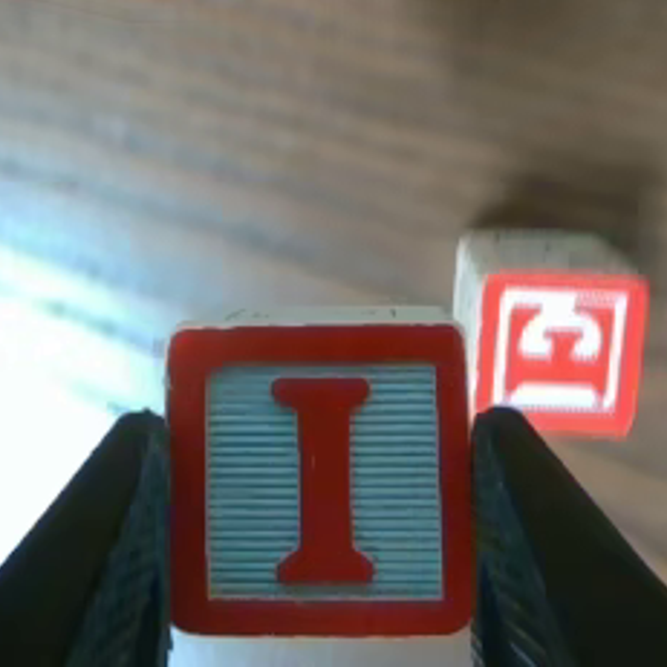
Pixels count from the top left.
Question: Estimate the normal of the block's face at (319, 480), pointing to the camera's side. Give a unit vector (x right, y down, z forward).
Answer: (-0.05, 0.09, -0.99)

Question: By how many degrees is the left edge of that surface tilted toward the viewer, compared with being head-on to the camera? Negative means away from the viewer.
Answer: -4

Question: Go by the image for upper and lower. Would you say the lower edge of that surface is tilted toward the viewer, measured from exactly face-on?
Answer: Nope

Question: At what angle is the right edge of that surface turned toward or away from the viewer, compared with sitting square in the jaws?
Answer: 4 deg toward

